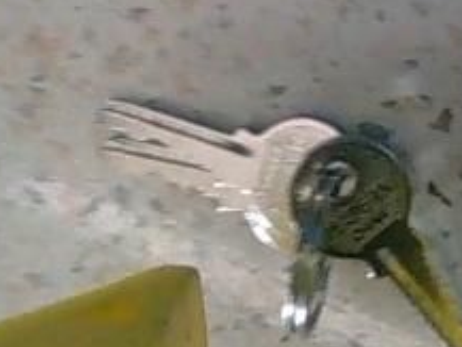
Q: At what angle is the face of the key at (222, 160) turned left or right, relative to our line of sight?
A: 25 degrees left.
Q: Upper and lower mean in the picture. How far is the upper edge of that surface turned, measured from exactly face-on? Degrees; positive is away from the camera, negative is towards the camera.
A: -16
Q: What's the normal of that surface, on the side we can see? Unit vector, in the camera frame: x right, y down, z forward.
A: x=-0.39, y=0.27, z=-0.88
